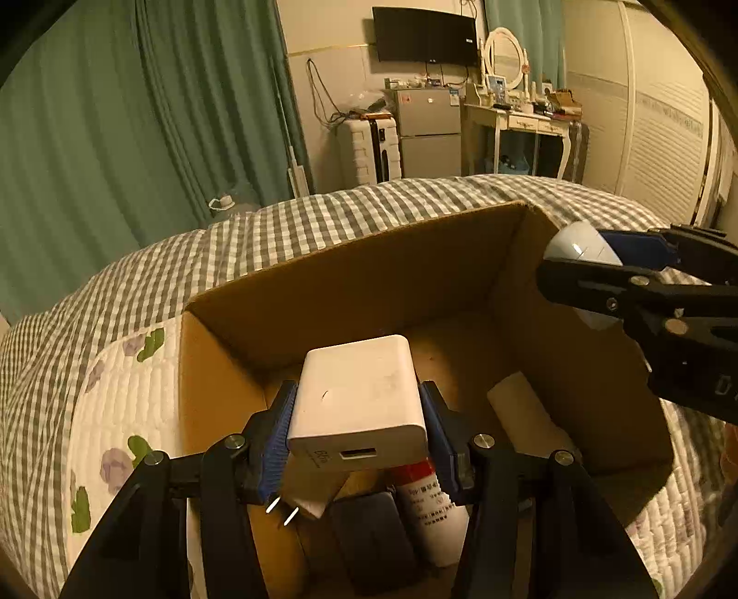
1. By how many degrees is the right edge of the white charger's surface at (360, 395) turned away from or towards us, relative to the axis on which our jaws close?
towards us by 11 degrees
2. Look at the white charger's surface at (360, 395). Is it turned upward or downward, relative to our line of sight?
upward
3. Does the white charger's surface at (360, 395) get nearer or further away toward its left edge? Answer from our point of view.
further away
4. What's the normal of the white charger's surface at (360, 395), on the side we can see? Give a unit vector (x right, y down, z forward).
[-0.17, -0.86, -0.48]
